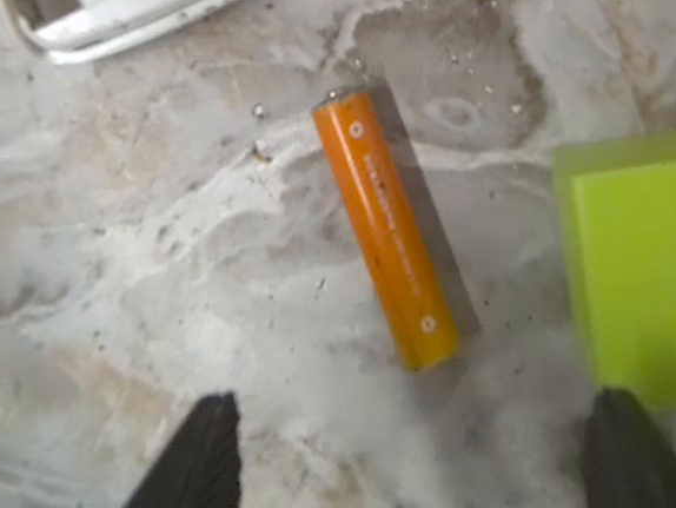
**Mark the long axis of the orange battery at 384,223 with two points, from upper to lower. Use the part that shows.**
335,93 and 436,363

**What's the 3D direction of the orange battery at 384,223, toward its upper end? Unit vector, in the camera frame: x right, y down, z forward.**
x=-0.39, y=-0.90, z=-0.18

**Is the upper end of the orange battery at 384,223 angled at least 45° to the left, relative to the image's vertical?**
no

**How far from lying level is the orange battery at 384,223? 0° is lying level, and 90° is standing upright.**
1°

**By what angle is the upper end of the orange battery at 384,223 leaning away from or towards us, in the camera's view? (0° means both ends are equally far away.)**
10° towards us

